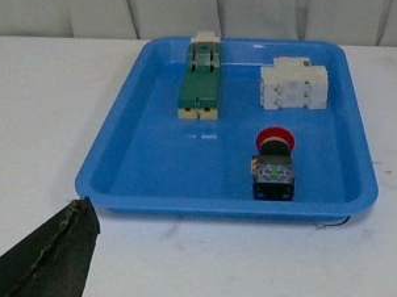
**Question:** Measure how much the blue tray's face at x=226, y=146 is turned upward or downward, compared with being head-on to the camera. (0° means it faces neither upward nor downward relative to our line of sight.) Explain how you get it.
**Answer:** Normal (right, down, forward): [-0.04, -0.80, -0.60]
Result: up by 53 degrees

